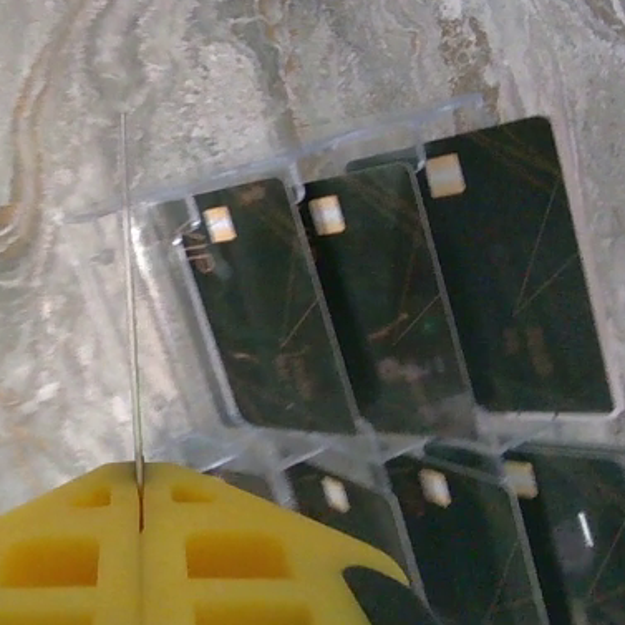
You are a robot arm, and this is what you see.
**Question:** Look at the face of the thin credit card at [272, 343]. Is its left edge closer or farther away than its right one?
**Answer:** farther away

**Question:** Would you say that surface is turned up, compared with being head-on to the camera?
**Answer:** no

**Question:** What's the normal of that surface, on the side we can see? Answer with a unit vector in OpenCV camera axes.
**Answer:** [-0.51, 0.50, -0.70]

